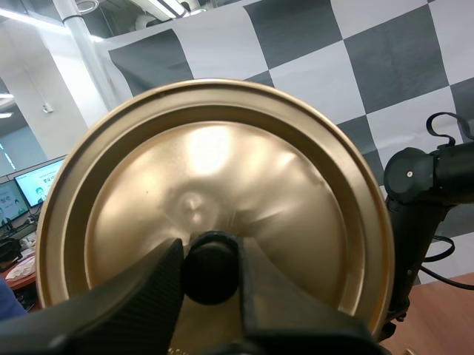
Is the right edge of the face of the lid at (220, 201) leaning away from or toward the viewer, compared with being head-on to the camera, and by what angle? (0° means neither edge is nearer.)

5 degrees toward

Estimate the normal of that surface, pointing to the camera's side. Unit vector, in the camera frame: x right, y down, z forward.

x=-0.03, y=-0.10, z=-0.99

